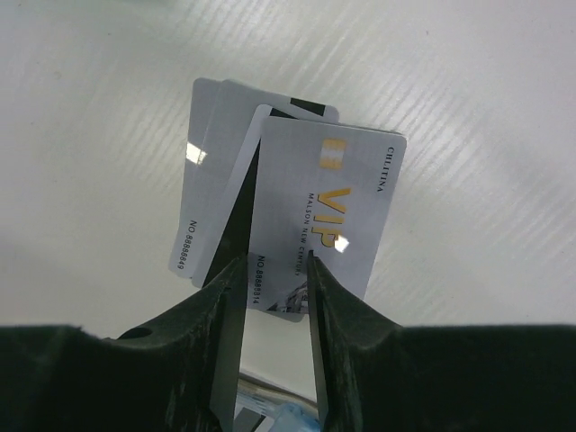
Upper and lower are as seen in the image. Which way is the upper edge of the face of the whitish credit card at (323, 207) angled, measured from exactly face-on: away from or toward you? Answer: toward
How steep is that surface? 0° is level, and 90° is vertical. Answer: 1 degree
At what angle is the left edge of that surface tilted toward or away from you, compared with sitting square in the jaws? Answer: away by 2 degrees
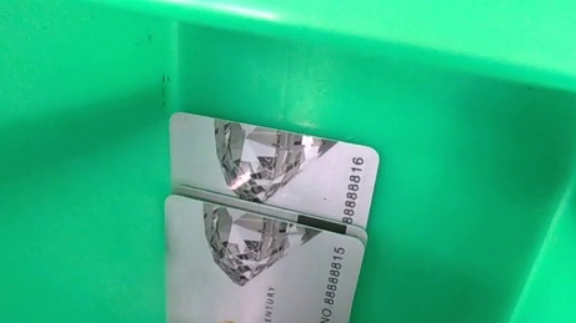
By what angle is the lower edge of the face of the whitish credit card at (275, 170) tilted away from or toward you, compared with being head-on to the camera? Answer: away by 13 degrees
